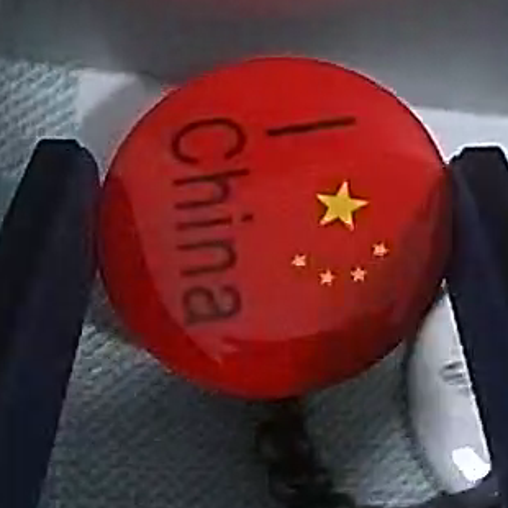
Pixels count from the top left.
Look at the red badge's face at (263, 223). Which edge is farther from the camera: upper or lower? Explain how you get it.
Normal (right, down, forward): [-0.12, -0.35, -0.93]
Result: The upper edge
